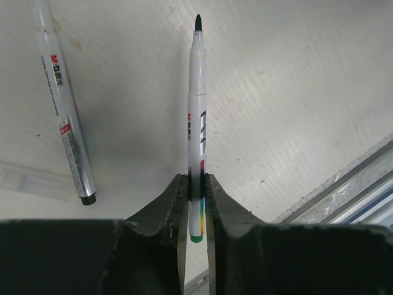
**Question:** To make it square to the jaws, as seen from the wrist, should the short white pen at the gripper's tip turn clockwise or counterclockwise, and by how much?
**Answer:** turn it counterclockwise by 1 deg

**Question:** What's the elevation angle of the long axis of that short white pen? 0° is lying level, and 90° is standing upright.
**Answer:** 3 deg

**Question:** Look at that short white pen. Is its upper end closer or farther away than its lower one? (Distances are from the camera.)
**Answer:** closer

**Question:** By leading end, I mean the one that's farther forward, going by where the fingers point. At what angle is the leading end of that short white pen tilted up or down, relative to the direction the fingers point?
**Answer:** up by 60 deg

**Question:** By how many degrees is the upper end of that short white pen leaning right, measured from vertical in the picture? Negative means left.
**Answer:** 1

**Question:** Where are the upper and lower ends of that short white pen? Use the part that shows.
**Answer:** (x=197, y=15) and (x=195, y=242)

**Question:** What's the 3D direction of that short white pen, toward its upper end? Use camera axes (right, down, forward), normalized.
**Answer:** (0.01, -0.94, -0.33)

